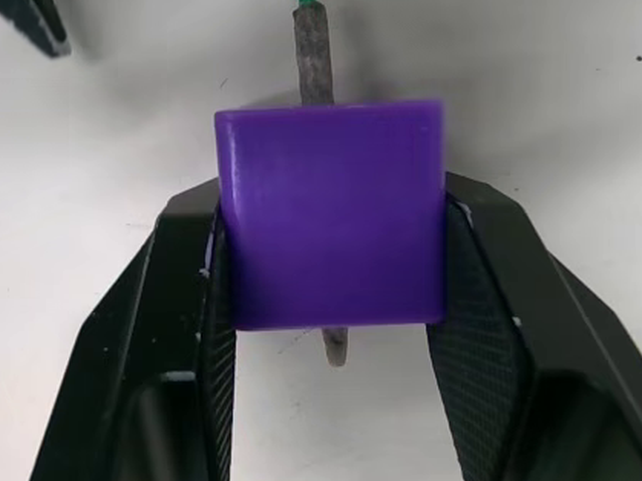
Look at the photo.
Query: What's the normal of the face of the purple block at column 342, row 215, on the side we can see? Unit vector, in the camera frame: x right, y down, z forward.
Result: [0.07, 0.19, -0.98]
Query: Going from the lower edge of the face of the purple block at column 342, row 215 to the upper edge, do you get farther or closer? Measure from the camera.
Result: closer
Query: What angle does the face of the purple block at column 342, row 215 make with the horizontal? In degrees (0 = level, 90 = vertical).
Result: 3°
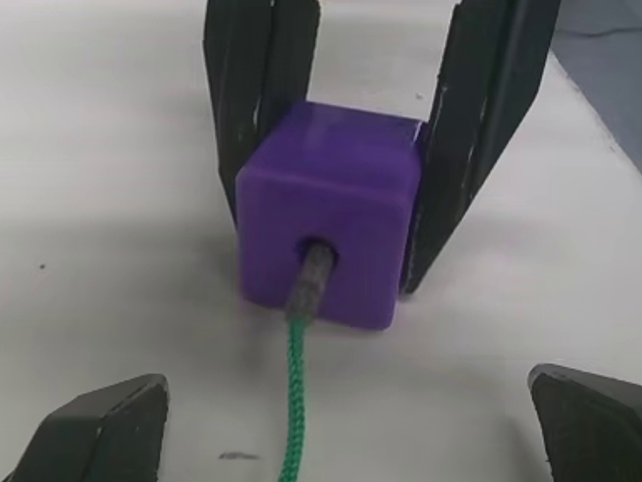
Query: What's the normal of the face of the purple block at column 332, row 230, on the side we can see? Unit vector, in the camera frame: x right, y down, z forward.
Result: [-0.21, 0.56, -0.80]
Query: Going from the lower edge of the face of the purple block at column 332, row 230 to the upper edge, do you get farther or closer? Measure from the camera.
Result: closer
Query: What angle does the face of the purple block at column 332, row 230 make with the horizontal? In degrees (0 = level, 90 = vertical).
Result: 87°
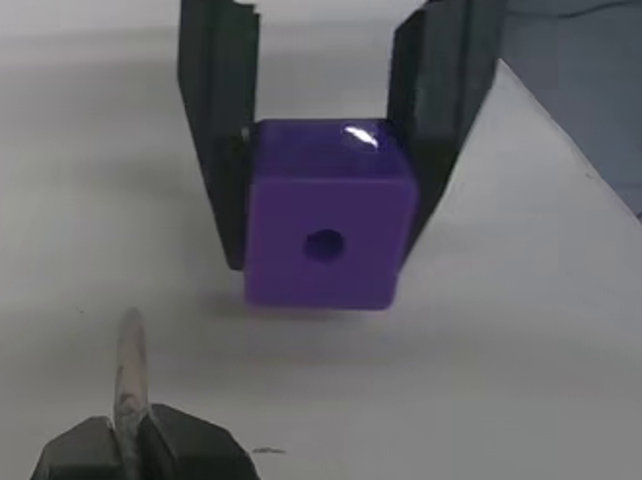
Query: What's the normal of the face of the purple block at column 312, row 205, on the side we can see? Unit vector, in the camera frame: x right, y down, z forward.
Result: [0.11, 0.47, -0.88]
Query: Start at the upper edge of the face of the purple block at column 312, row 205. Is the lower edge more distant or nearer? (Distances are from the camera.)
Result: more distant
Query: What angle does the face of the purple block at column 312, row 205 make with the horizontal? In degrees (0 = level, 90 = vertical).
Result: 82°
